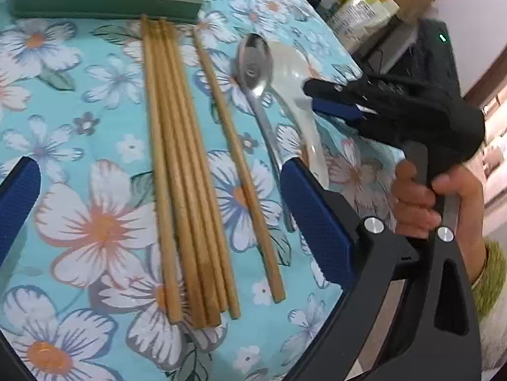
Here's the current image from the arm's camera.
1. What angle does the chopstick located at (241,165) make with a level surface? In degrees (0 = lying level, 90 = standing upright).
1 degree
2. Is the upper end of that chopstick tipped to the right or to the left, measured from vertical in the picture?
left
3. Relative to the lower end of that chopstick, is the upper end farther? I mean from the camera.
yes
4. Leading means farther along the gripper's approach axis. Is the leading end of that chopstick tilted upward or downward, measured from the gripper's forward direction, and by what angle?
35 degrees up
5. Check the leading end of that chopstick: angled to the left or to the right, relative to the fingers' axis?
left
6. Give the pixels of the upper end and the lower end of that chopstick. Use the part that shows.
(193,29) and (279,301)
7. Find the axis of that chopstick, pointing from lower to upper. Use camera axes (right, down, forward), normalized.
x=-0.31, y=-0.92, z=0.24
